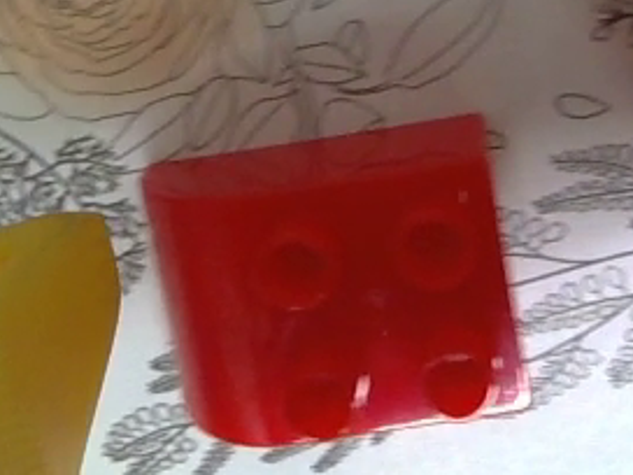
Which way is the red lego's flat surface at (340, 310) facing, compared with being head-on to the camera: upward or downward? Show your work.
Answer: Normal (right, down, forward): x=-0.28, y=0.41, z=-0.87
Result: down
